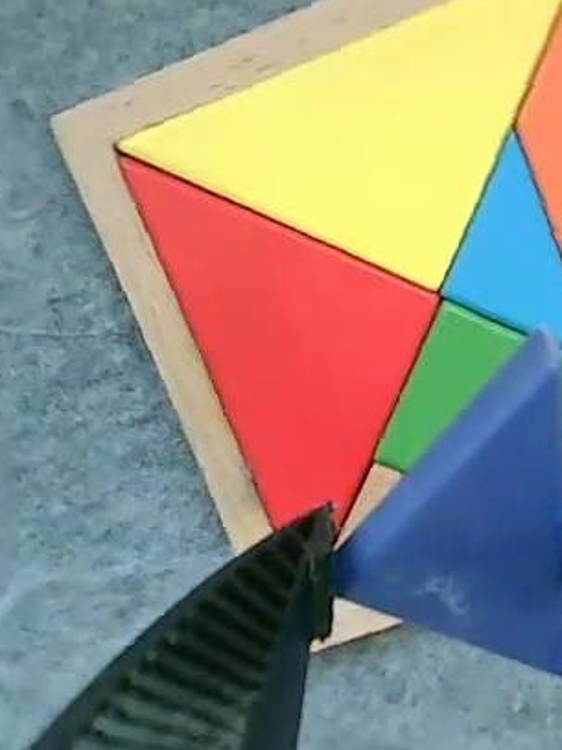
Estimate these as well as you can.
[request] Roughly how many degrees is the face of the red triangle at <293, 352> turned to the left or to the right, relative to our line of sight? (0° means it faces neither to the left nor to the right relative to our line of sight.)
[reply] To the left by 10°.
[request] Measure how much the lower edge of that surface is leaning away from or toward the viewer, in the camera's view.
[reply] Away from the viewer by 5°.
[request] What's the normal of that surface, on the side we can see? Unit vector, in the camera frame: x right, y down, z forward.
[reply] (-0.18, 0.12, -0.98)
